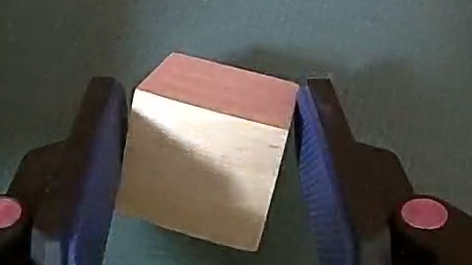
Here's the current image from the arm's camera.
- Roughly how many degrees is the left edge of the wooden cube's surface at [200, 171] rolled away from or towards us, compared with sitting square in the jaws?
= 12 degrees away from us
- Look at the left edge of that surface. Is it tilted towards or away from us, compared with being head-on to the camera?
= Away from us
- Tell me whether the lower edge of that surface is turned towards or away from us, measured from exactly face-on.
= Away from us
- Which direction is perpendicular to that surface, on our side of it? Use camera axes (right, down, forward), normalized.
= [-0.17, 0.48, -0.86]
